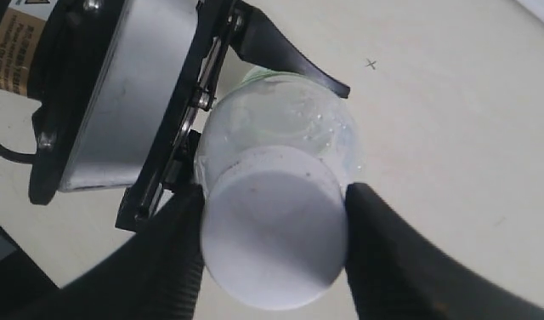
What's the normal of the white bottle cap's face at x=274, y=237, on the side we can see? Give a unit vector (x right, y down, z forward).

x=-0.01, y=0.28, z=-0.96

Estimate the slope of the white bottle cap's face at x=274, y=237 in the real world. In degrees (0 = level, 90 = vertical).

9 degrees.

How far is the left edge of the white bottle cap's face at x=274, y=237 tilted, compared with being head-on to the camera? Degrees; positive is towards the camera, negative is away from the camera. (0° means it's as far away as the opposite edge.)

0

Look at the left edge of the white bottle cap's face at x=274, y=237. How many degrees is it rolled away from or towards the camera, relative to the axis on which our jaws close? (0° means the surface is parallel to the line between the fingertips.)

Away from the camera by 1 degree.

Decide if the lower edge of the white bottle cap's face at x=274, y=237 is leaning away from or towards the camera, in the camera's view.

Away from the camera.

